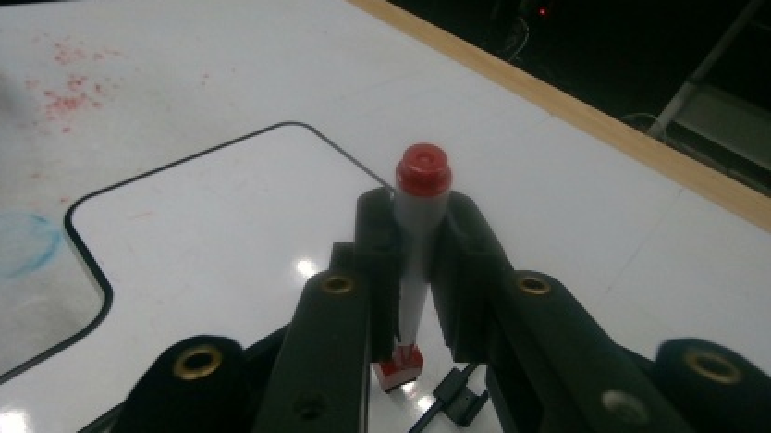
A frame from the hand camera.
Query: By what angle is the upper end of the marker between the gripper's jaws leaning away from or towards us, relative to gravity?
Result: 4° away
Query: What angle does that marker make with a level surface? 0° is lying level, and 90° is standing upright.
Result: 78°
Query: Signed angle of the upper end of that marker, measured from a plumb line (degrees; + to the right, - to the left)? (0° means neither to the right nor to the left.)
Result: -11
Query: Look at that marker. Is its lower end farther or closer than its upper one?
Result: farther
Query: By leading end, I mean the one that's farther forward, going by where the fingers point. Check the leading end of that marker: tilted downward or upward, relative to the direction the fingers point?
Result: down
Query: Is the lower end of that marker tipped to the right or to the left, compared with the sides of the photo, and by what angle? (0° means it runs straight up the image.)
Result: 4° left
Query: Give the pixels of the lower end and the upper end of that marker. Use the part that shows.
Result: (407, 392) and (424, 144)
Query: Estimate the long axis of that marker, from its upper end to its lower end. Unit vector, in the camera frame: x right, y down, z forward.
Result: x=0.00, y=0.78, z=0.62
